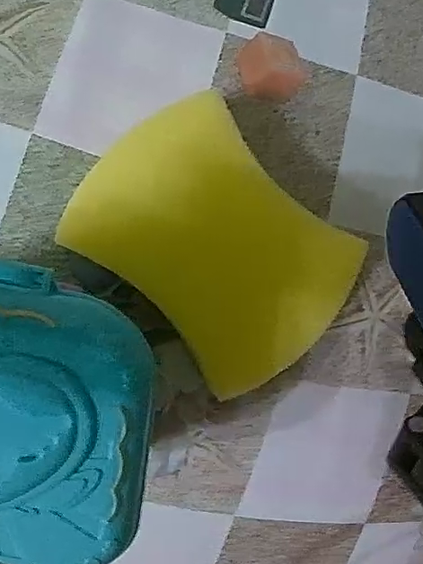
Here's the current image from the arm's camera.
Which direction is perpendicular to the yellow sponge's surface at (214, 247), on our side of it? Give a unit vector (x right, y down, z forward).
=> [0.21, 0.08, -0.97]
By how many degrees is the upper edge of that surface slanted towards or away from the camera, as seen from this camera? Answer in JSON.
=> {"direction": "towards", "degrees": 1}
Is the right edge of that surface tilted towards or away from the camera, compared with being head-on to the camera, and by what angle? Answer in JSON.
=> {"direction": "away", "degrees": 12}
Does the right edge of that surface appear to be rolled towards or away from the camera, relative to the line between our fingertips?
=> away
